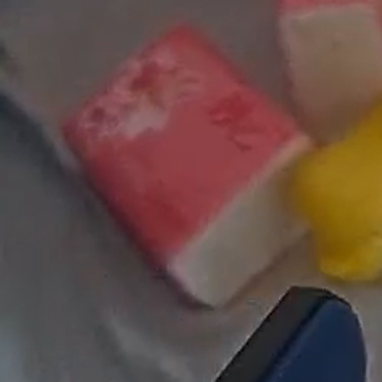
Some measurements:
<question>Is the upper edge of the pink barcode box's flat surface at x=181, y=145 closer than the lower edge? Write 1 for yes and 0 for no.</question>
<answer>0</answer>
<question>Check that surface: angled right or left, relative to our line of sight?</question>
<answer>left</answer>
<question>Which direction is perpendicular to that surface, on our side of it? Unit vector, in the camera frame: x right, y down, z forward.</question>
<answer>[-0.42, -0.55, -0.72]</answer>
